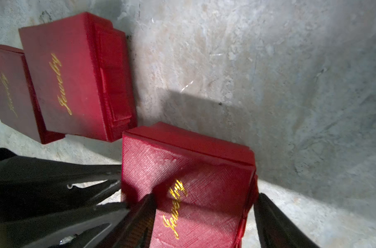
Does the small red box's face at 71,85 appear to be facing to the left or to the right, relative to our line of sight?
to the left
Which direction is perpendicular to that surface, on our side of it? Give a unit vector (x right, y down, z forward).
x=-0.41, y=0.24, z=-0.88
